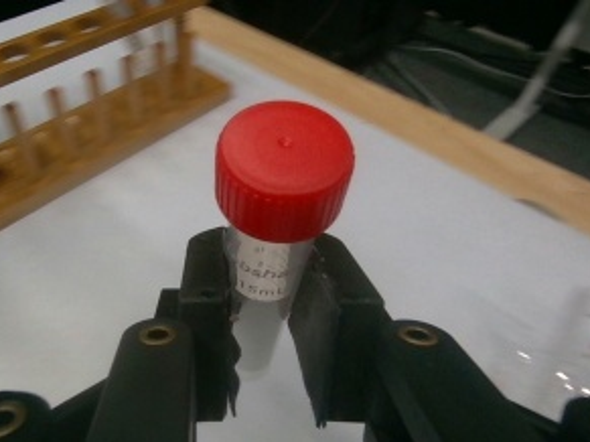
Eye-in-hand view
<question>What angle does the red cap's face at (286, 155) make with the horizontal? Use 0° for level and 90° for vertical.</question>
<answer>12°</answer>
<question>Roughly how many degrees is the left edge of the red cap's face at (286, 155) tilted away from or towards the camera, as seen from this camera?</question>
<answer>5° towards</answer>
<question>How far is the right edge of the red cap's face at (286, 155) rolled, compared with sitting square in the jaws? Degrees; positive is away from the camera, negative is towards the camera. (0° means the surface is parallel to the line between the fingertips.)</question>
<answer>-4</answer>
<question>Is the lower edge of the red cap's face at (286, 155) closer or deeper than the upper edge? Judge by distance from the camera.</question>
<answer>closer</answer>
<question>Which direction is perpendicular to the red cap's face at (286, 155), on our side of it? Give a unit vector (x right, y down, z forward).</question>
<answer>(0.08, -0.53, -0.85)</answer>
